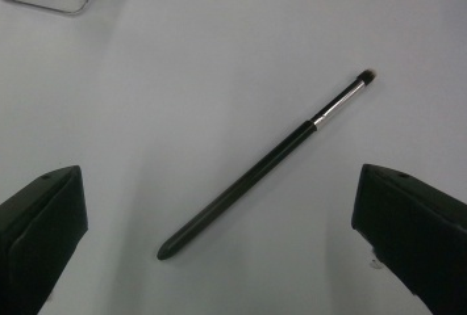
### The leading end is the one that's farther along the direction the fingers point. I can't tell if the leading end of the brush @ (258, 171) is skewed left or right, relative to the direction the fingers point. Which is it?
right

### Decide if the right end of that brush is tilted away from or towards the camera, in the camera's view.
away

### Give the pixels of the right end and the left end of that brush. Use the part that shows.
(372, 71) and (158, 258)

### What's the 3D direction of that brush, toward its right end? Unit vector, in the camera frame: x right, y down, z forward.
(0.72, -0.60, 0.35)

